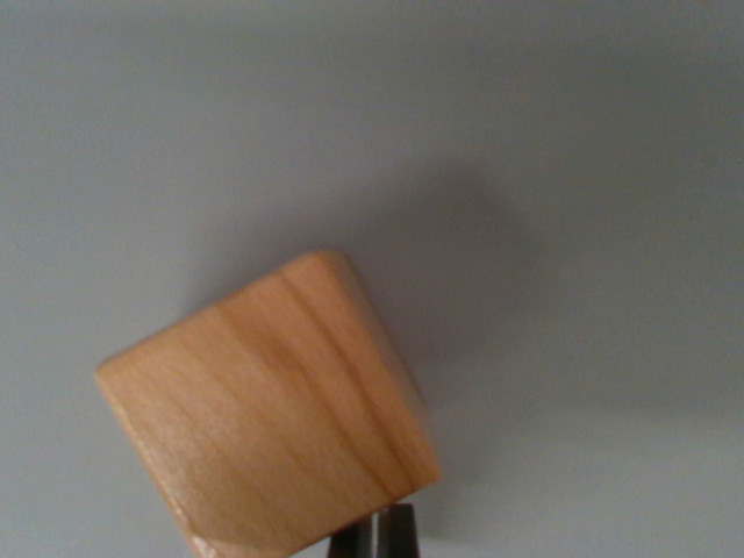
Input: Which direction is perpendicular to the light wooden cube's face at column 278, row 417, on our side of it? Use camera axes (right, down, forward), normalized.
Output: x=-0.03, y=0.05, z=-1.00
